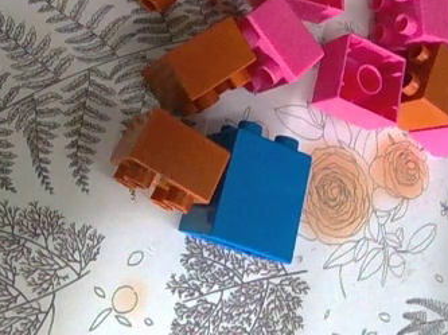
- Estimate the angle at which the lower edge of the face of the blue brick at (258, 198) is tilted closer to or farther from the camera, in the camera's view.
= 0°
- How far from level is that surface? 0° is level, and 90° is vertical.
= 0°
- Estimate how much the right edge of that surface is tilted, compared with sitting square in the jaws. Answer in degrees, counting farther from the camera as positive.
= 22
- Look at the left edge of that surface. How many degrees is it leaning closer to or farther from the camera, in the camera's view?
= 28° closer
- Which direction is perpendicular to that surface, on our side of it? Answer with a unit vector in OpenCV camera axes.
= [0.41, -0.05, -0.91]
